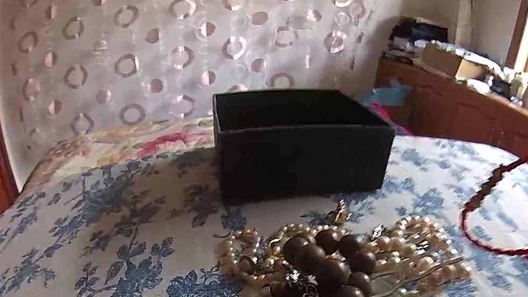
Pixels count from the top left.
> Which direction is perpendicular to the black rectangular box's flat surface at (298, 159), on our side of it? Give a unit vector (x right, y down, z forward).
(0.18, 0.38, -0.91)
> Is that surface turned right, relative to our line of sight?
yes
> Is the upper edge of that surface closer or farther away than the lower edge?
closer
